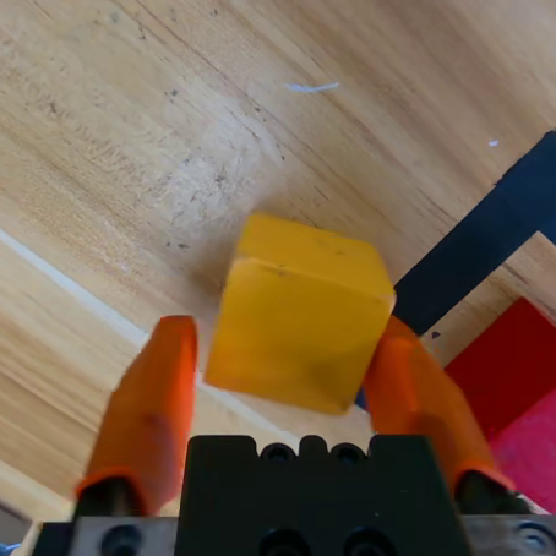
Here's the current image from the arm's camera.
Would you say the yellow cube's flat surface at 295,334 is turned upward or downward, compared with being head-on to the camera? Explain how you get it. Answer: Normal (right, down, forward): [0.01, 0.29, -0.96]
Result: down
